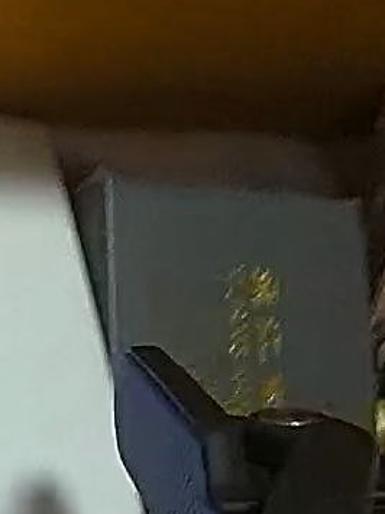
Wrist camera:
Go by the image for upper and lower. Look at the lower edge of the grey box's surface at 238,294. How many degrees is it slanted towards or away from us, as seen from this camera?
19° towards us

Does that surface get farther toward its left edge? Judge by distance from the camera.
nope

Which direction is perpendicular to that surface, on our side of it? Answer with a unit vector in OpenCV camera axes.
x=0.48, y=-0.30, z=-0.83

